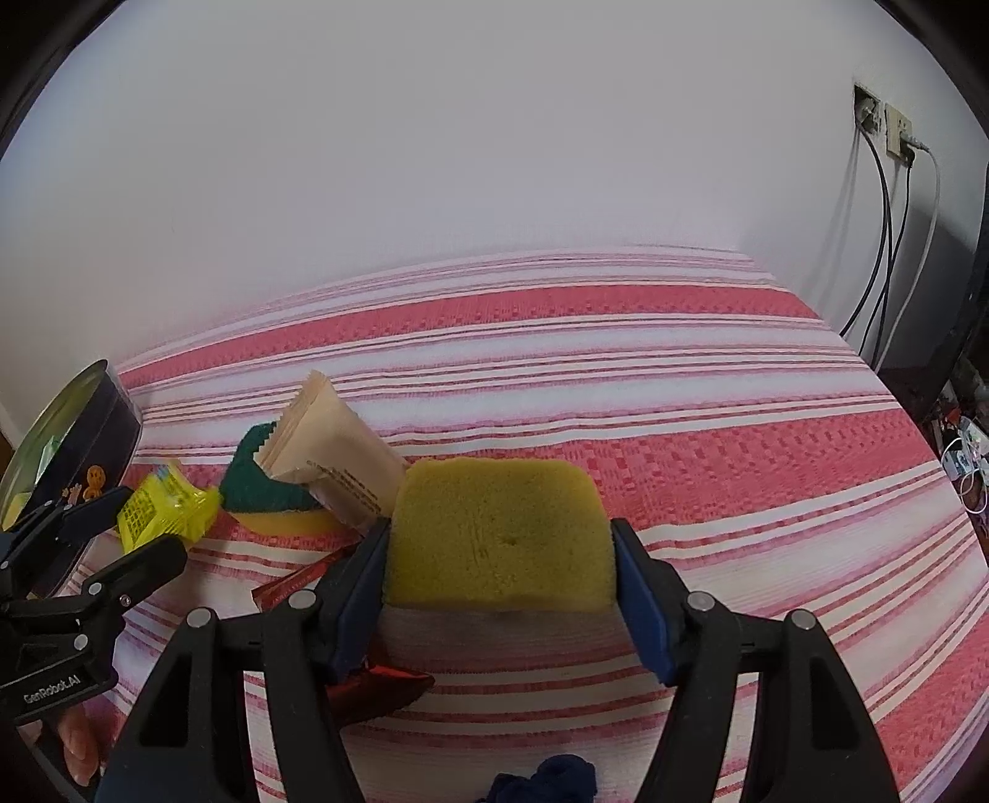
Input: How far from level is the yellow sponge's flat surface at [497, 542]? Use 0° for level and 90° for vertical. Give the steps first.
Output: Normal (right, down, forward): [-0.02, -0.72, -0.69]
Up: [-0.10, -0.73, -0.67]
Result: 5°
